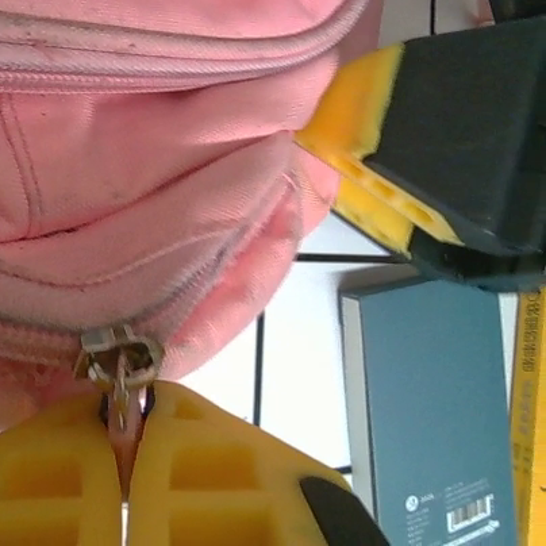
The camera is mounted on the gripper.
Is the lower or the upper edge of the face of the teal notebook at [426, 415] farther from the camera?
lower
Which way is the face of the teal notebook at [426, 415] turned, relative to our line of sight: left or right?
right
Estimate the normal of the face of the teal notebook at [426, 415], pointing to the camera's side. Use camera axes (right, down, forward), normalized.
x=0.60, y=0.07, z=-0.80
